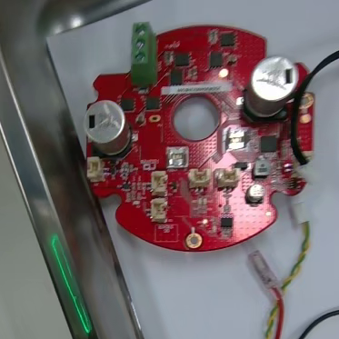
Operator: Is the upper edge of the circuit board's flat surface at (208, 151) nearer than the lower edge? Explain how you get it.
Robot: Normal (right, down, forward): (-0.05, -0.29, -0.96)
Result: nope
